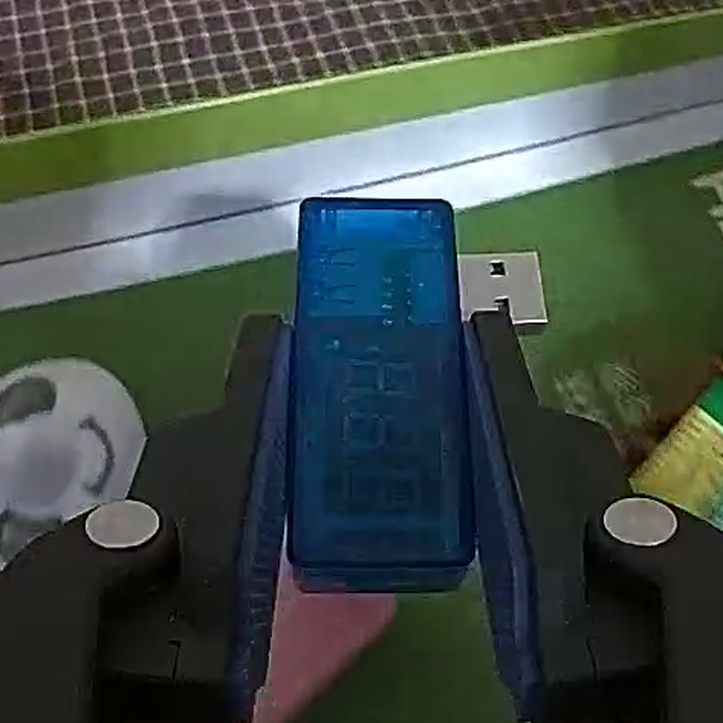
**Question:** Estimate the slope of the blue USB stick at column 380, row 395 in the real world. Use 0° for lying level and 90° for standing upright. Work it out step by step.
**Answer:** Ends: upper column 379, row 198; lower column 379, row 591
Axis, lower to upper (right, down, forward): x=0.01, y=-0.94, z=0.34
Up: x=0.12, y=-0.45, z=-0.89
Result: 7 deg

